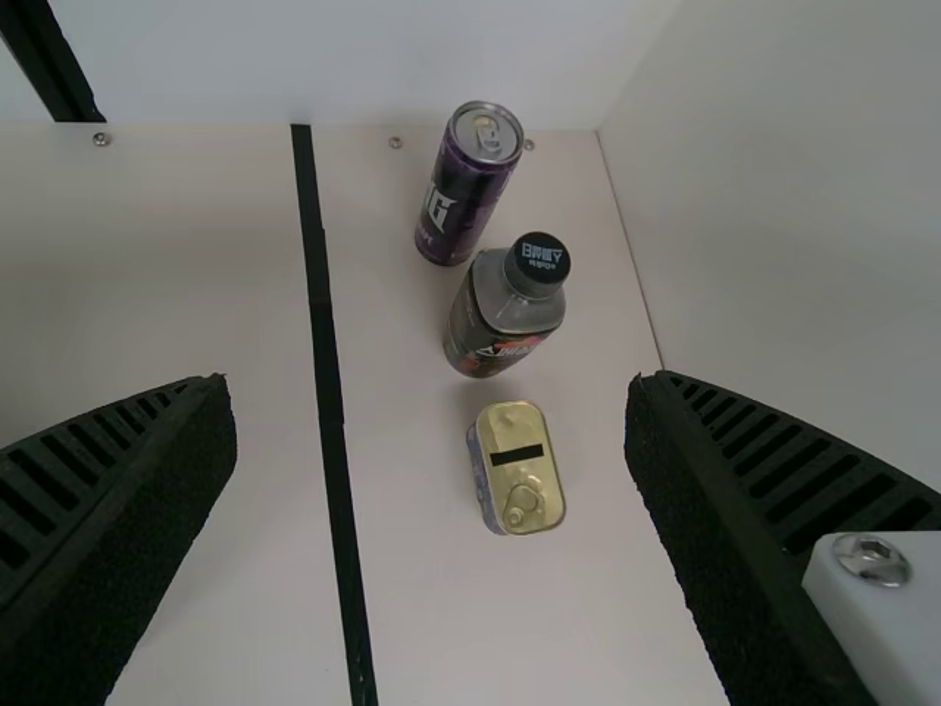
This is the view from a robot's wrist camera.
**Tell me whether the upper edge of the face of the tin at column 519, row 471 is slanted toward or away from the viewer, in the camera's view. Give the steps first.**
Normal (right, down, forward): x=0.18, y=-0.33, z=-0.93
Result: Away from the viewer.

